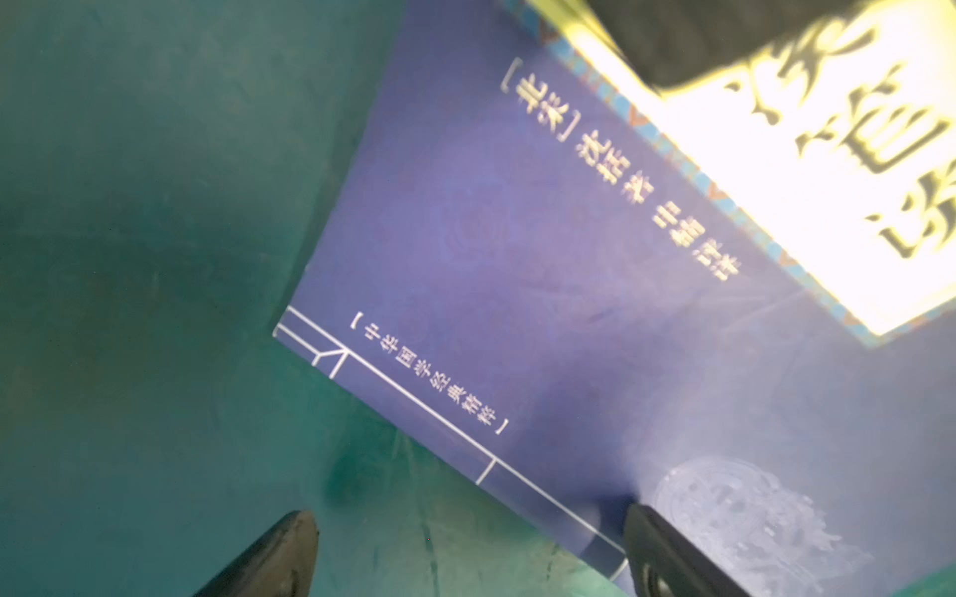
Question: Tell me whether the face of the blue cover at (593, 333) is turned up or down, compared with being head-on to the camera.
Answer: Down.

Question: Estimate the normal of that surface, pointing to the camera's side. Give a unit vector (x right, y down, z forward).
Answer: x=-0.02, y=0.19, z=-0.98

